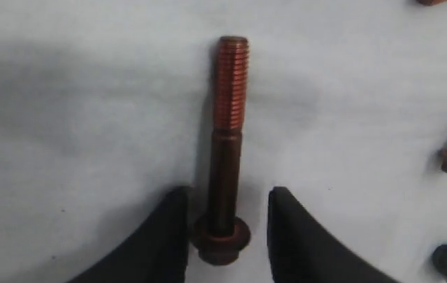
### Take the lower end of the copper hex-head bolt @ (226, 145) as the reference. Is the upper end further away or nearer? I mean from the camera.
nearer

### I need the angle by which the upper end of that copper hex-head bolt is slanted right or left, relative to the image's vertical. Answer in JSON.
{"direction": "right", "degrees": 4}

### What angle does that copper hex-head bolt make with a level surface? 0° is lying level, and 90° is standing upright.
6 deg

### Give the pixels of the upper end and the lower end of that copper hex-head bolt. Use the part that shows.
(234, 36) and (217, 265)

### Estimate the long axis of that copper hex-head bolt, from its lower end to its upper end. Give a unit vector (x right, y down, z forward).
x=0.07, y=-0.91, z=-0.40

